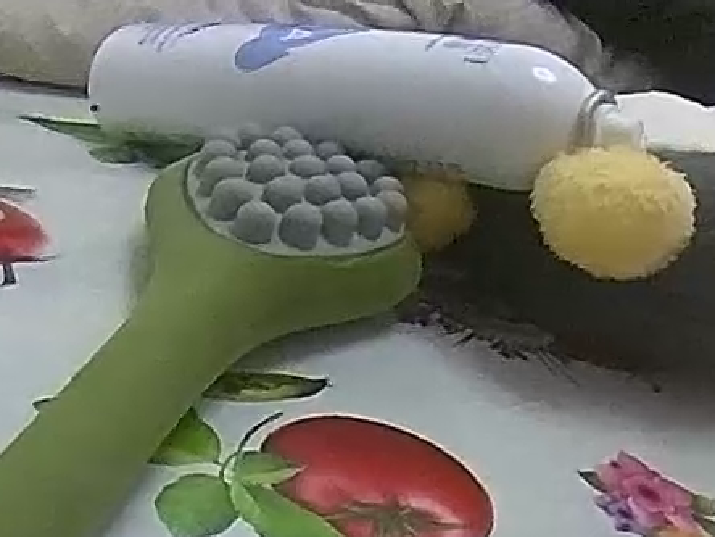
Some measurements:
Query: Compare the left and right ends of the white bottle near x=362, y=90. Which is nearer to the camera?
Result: right
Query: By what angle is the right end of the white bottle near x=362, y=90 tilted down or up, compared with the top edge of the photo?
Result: 8° down
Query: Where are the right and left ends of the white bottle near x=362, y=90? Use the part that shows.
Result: x=631, y=141 and x=89, y=70
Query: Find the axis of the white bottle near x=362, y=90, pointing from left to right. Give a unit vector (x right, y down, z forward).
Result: [0.86, 0.20, -0.47]
